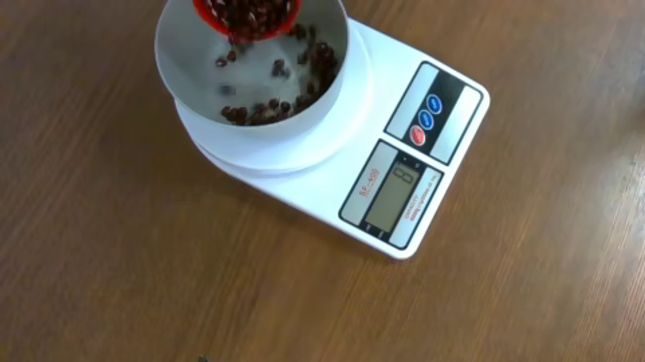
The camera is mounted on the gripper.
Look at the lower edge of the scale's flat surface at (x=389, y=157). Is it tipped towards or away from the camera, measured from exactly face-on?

Towards the camera

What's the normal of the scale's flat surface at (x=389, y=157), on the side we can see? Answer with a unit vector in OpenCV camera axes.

(-0.10, -0.26, -0.96)

